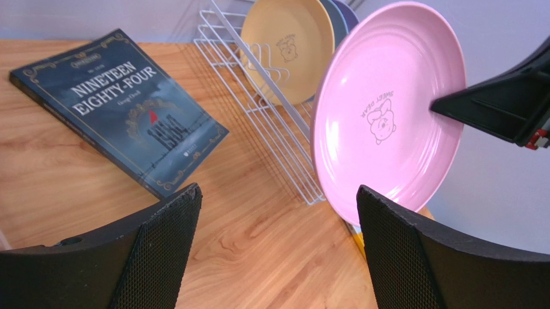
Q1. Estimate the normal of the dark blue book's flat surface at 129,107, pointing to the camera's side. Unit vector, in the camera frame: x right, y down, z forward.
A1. (0.56, -0.44, -0.70)

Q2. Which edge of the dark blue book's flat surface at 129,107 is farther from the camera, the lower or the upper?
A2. Upper.

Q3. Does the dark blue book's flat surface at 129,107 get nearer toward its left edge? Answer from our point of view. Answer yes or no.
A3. Yes.

